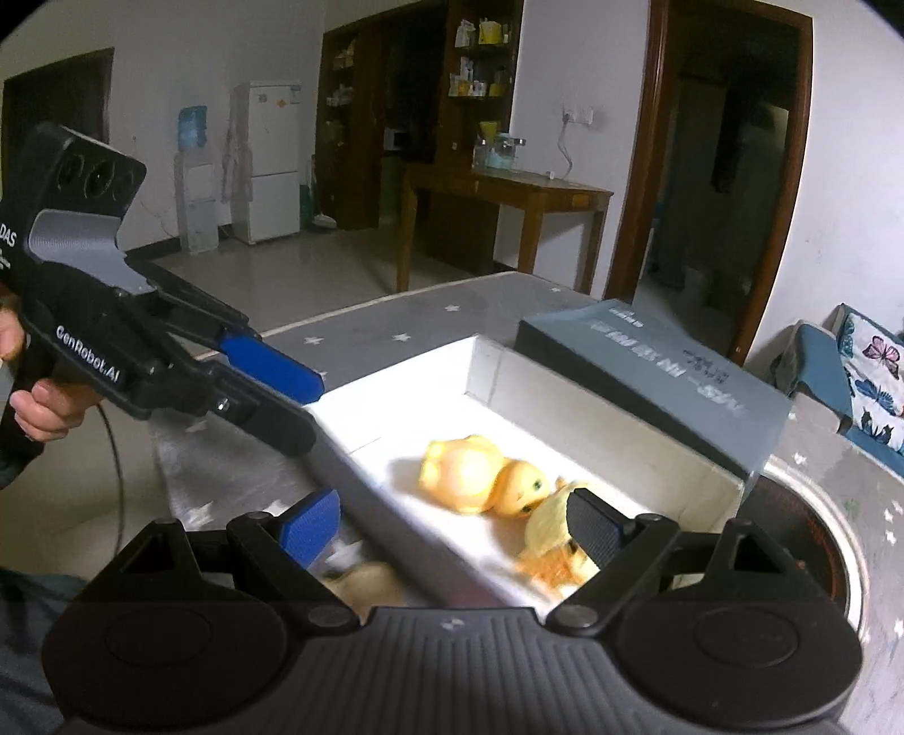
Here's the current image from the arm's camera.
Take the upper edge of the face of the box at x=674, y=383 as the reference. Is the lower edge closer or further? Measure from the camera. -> Closer
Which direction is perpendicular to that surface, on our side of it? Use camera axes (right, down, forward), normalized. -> x=0.09, y=-0.85, z=-0.52
